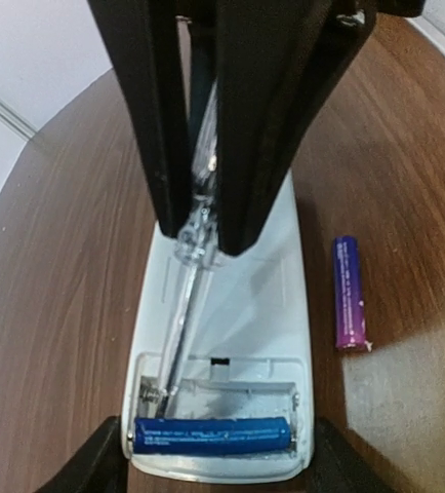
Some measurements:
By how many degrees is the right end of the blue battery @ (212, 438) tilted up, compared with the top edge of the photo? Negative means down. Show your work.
Ends: right (290, 434); left (133, 436)
Result: 1
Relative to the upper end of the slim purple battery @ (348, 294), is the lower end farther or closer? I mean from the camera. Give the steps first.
Ends: lower (352, 352); upper (343, 237)
Axis, upper to lower (right, down, forward): x=-0.09, y=0.84, z=-0.54
Result: closer
